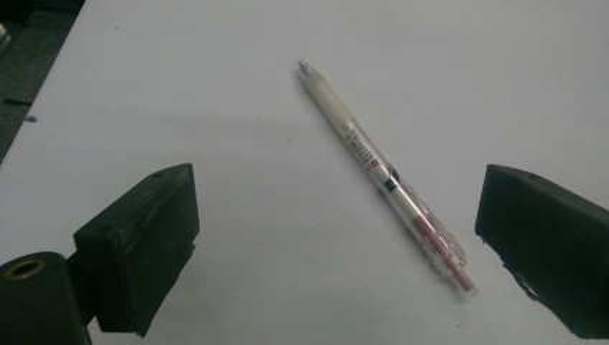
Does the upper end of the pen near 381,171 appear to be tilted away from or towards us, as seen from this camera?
away
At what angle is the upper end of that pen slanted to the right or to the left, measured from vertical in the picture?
38° left
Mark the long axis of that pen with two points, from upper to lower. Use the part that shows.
297,62 and 475,294
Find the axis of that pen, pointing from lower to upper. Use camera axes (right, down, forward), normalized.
x=-0.50, y=-0.77, z=0.39
